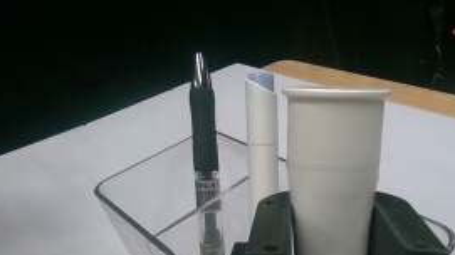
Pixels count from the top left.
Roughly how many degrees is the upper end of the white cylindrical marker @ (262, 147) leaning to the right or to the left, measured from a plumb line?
8 deg right
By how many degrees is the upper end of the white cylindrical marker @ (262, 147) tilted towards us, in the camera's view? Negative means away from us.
6
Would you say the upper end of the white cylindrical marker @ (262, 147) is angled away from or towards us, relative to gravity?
away
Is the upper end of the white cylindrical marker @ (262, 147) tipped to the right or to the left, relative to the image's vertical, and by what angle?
1 deg left
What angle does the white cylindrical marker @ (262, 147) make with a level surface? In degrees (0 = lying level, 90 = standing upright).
65 deg
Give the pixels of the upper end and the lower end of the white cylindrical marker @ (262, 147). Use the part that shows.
(260, 72) and (264, 218)
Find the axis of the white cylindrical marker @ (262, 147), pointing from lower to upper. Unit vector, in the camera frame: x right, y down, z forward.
[-0.03, -1.00, -0.04]
